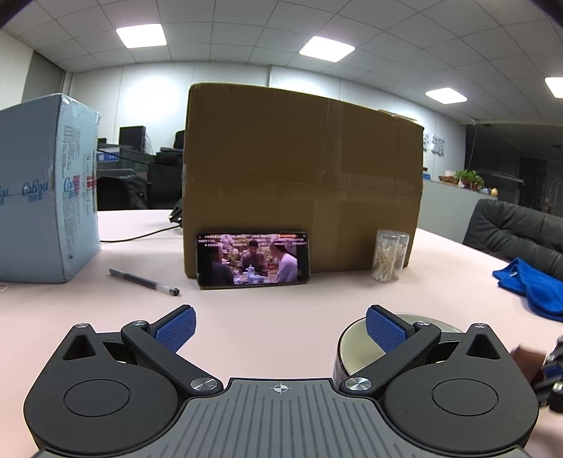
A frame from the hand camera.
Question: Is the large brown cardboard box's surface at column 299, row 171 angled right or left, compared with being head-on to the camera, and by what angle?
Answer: Right by 20°

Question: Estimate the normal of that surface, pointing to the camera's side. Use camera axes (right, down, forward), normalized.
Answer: [0.27, 0.20, -0.94]

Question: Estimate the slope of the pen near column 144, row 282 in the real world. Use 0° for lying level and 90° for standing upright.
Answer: 0°

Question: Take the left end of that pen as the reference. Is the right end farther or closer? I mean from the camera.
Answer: Closer

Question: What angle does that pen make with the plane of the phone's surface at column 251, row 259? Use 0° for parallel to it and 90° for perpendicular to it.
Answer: 32°

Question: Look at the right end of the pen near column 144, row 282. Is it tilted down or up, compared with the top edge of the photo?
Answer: Down

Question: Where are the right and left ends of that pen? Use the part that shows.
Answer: column 179, row 293 and column 109, row 270

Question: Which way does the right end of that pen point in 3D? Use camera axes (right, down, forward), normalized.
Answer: [0.96, 0.13, -0.27]

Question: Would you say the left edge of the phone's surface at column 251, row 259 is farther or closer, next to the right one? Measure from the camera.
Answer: Closer

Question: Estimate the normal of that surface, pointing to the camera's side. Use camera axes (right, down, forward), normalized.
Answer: [0.30, -0.14, -0.94]

